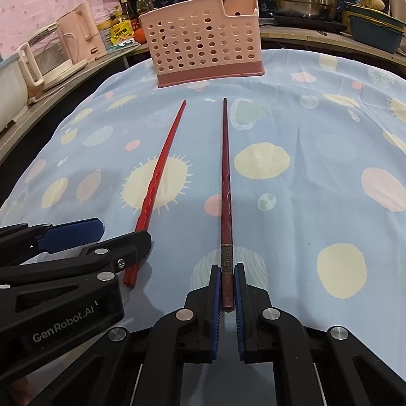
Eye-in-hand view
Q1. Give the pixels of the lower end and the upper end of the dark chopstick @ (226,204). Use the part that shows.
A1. (228,312) and (224,98)

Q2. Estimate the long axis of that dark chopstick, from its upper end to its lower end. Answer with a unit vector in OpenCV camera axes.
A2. [-0.05, 0.78, -0.62]

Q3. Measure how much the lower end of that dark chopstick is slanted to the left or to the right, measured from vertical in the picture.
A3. 1° right

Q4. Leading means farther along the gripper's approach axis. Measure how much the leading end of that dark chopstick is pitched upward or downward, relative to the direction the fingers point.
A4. 41° up

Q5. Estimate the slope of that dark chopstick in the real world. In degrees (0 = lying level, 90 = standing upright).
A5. 1°

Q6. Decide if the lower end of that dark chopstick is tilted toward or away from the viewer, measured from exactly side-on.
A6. toward

